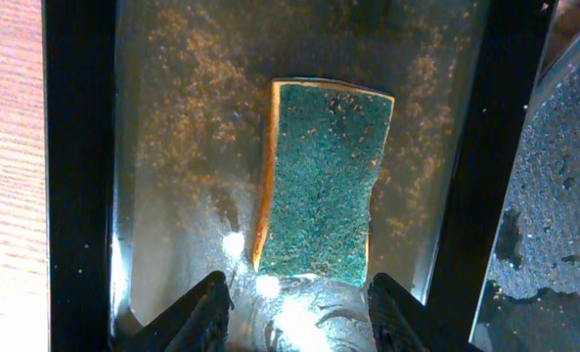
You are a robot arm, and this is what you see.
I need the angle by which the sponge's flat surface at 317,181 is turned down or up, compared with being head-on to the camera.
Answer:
12° down
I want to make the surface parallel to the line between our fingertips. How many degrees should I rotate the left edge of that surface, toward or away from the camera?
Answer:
turn it 2° away from the camera
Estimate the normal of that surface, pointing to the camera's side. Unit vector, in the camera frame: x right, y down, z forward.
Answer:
x=0.01, y=0.18, z=-0.98
